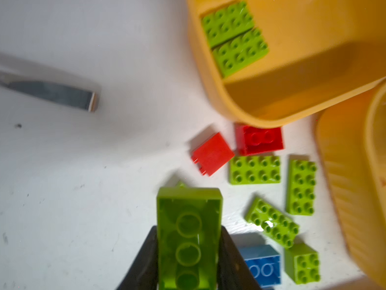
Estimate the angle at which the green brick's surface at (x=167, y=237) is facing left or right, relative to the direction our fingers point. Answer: 0°.
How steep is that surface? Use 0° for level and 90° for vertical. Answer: 8°.
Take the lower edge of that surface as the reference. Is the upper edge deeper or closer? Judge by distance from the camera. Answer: Closer.
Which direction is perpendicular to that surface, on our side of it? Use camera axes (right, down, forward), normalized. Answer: [0.04, 0.09, -1.00]
